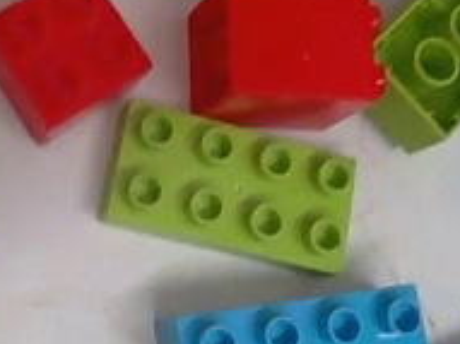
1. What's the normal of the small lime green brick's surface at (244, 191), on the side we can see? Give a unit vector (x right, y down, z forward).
[0.34, -0.20, -0.92]
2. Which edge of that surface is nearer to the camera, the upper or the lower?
Lower
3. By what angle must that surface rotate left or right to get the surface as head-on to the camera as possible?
Turn it left by 21°
